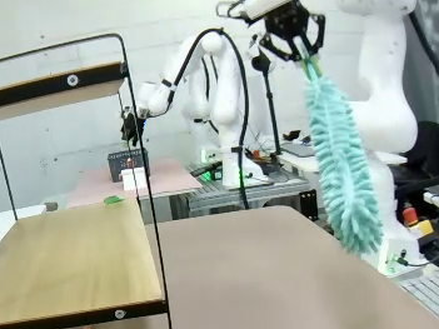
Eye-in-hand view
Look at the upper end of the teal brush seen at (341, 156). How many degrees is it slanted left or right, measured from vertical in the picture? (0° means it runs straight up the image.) Left by 13°
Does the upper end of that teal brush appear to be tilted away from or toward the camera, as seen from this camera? Away from the camera
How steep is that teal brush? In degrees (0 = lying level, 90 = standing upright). 39°
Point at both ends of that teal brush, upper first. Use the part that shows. (314, 59) and (359, 255)
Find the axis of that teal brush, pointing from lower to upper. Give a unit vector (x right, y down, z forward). [0.00, -0.75, 0.66]
